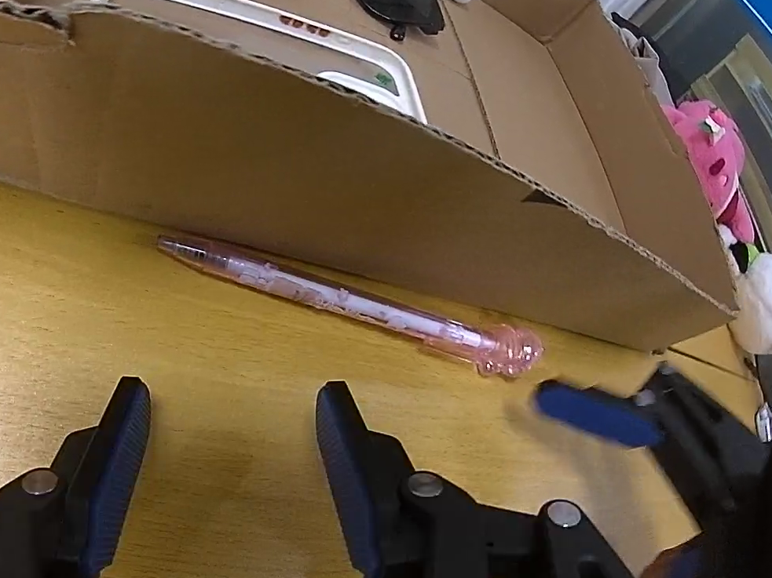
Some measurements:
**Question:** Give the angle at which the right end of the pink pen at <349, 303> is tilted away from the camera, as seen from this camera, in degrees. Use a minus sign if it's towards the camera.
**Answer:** 29

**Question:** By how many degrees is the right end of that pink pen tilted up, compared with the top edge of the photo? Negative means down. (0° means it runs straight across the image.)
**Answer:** -18

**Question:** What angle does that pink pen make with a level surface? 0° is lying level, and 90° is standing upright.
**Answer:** 2 degrees

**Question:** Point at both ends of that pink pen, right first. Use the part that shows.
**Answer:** <538, 365> and <158, 239>

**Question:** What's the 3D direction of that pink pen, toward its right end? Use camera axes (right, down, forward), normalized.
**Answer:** x=0.84, y=0.29, z=0.46

